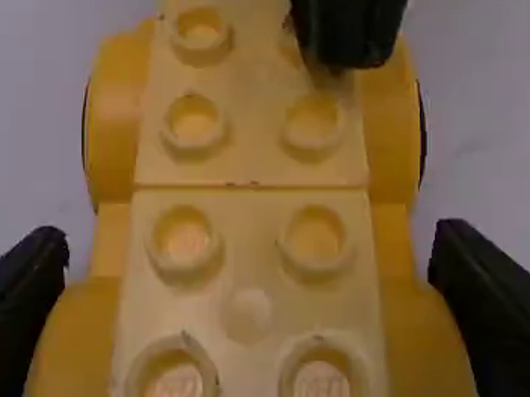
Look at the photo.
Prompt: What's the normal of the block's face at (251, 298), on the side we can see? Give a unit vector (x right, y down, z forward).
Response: x=0.02, y=-0.33, z=-0.95

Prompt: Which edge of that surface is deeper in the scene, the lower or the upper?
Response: The upper edge

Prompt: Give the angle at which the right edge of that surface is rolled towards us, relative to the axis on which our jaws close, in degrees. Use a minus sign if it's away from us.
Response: -1

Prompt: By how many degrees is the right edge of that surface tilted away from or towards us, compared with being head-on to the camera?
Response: 0 deg

